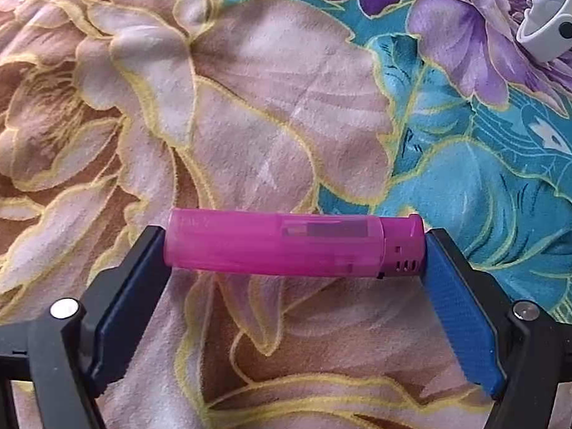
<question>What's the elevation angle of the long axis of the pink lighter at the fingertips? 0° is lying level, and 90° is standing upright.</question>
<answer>5 deg</answer>
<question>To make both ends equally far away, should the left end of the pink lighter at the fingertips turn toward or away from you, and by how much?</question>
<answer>turn it away from me by 2 deg</answer>
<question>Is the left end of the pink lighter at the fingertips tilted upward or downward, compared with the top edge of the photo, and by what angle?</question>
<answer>upward by 1 deg</answer>
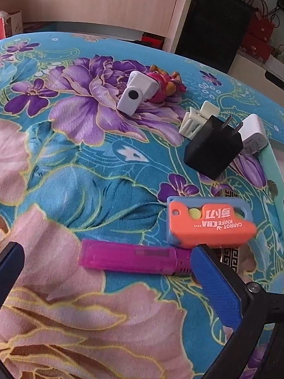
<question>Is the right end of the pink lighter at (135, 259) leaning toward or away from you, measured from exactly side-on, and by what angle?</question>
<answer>away from me by 10 deg</answer>
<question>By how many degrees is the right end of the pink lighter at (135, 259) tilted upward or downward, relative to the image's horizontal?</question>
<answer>downward by 4 deg</answer>
